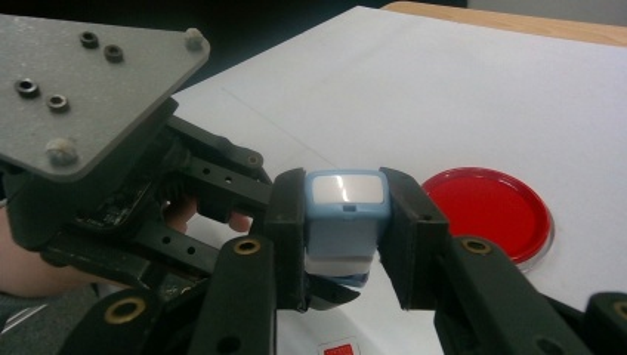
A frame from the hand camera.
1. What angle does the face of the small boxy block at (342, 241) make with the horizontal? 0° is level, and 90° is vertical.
89°.
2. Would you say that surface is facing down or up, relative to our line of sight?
Down.
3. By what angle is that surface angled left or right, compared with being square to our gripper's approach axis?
Right by 1°.
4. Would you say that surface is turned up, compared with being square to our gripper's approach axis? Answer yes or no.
No.
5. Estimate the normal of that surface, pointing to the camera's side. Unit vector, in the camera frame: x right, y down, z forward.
(0.01, 0.71, -0.71)
